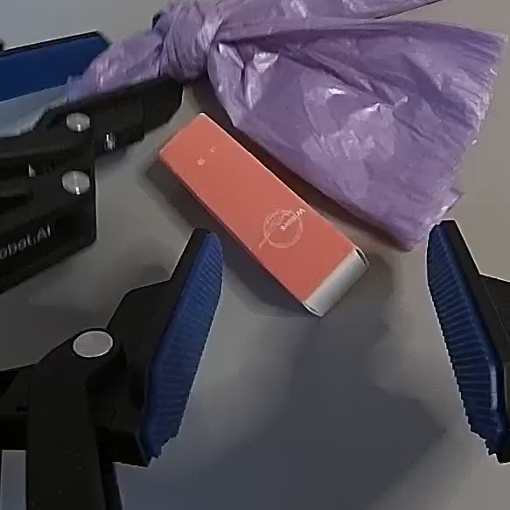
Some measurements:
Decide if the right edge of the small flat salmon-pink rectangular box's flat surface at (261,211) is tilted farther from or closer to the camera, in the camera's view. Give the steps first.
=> Normal (right, down, forward): (-0.34, -0.27, -0.90)
Result: Closer to the camera.
